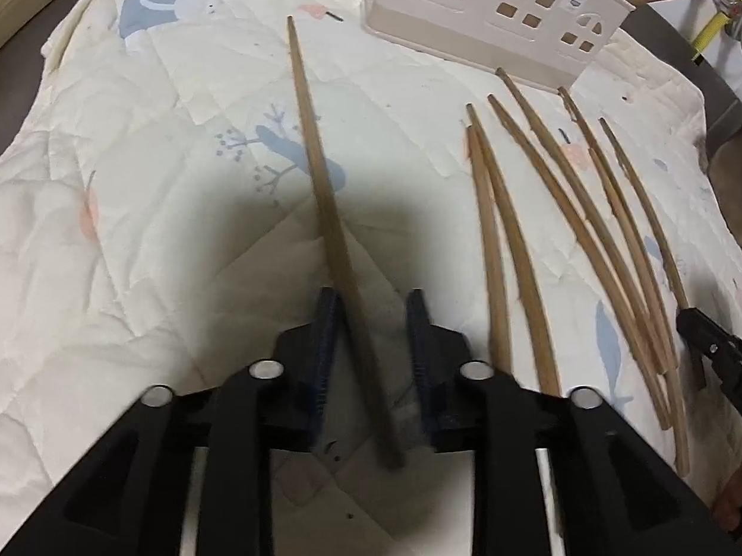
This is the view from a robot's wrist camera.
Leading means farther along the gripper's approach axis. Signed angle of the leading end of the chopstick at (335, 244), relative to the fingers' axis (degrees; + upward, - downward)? 45
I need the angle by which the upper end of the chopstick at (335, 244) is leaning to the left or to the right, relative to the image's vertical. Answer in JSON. {"direction": "left", "degrees": 13}
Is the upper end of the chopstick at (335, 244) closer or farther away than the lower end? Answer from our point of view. farther away
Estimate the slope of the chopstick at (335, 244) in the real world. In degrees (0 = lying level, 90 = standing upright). 0 degrees
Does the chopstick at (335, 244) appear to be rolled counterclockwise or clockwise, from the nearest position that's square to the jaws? CCW
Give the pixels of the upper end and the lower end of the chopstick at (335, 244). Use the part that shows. (288, 16) and (394, 468)
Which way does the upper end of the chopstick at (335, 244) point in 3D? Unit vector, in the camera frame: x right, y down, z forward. (-0.25, -0.92, 0.31)
